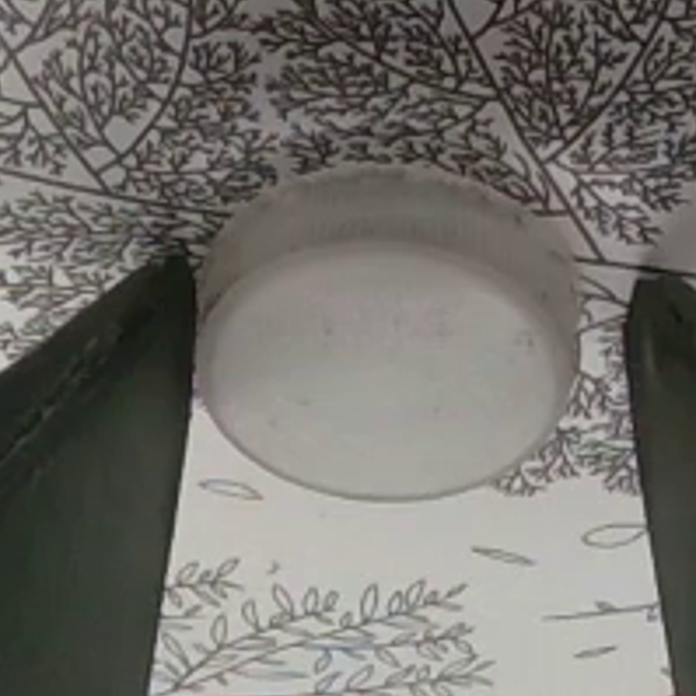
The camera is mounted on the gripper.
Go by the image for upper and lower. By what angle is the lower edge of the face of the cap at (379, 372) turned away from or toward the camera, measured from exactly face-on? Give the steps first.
Normal (right, down, forward): (-0.09, 0.68, -0.73)
Result: away by 44 degrees

